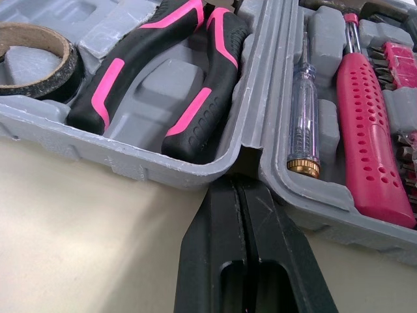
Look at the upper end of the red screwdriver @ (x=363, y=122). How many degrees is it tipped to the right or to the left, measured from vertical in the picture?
left by 9 degrees
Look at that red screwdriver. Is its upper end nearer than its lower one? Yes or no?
no
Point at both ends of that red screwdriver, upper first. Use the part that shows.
(x=345, y=15) and (x=380, y=228)
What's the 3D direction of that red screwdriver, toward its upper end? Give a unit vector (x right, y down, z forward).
(0.23, -0.79, 0.57)
